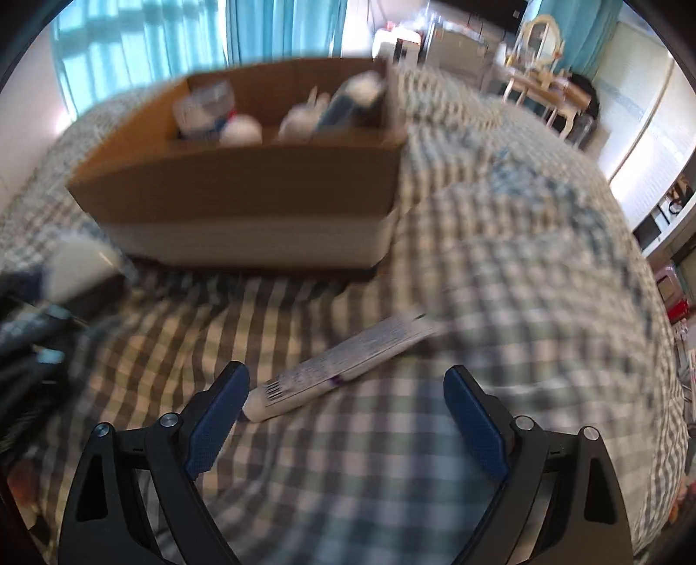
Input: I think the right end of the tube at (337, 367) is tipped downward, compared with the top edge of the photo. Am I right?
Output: No.
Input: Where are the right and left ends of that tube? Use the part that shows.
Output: (430, 315) and (241, 412)
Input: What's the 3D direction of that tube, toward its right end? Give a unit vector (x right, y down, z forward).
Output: (0.87, -0.50, -0.05)
